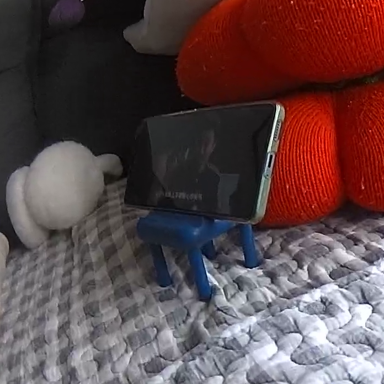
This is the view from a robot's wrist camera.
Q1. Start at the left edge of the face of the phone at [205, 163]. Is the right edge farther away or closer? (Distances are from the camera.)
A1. Closer

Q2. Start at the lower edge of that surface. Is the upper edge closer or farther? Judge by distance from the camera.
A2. Farther

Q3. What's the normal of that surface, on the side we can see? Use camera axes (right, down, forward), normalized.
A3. [-0.77, -0.14, -0.62]

